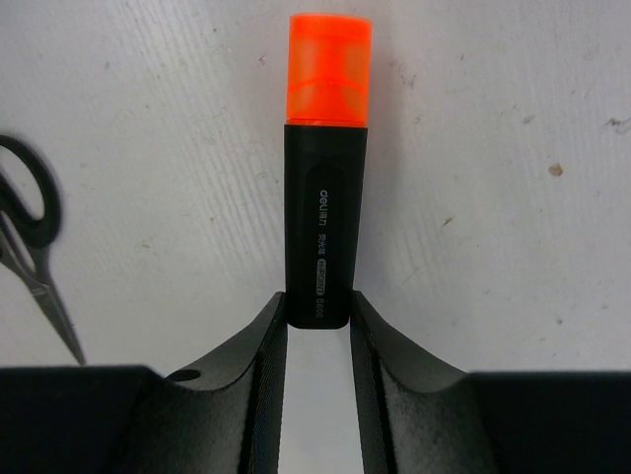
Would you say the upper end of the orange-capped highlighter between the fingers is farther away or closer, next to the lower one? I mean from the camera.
Closer.
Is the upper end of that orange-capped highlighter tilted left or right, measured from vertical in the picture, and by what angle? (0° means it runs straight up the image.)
Right by 3 deg.
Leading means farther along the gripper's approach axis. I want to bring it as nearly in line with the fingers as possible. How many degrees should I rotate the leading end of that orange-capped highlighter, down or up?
Turn it down by 59 deg.
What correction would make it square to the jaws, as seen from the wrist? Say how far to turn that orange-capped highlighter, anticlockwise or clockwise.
Turn it anticlockwise by 4 deg.
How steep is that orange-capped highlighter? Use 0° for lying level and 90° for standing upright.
0 deg.
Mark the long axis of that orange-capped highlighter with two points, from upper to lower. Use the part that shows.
(334, 15) and (316, 329)
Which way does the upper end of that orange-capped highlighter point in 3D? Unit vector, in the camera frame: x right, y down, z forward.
x=0.05, y=-0.95, z=-0.31
